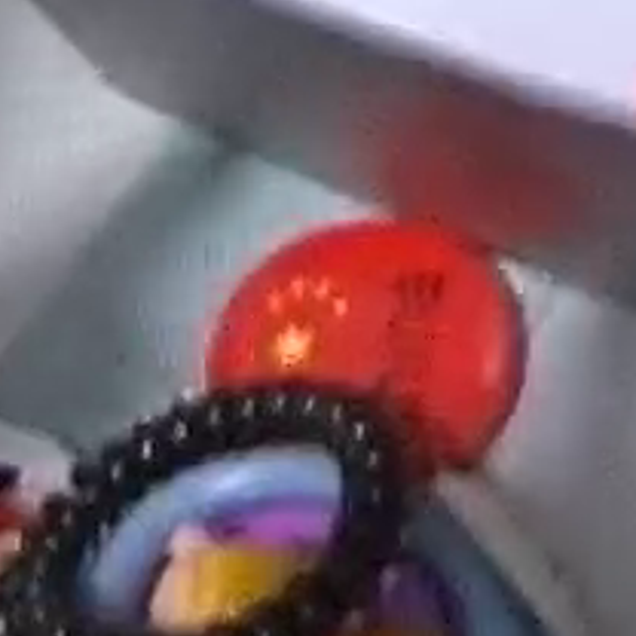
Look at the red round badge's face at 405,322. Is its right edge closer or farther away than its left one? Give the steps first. Normal (right, down, forward): (-0.38, -0.37, -0.85)
Result: Closer
